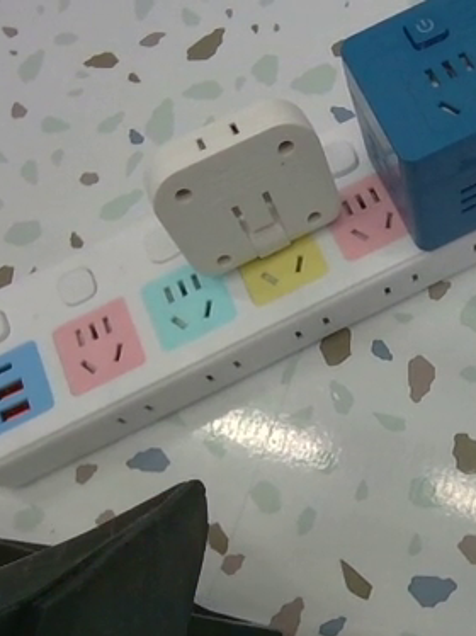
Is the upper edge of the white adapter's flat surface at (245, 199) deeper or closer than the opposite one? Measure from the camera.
closer

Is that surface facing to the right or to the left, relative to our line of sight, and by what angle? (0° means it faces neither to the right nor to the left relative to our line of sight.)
to the right by 20°

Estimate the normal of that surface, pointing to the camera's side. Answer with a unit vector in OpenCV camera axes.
x=0.27, y=0.70, z=-0.65

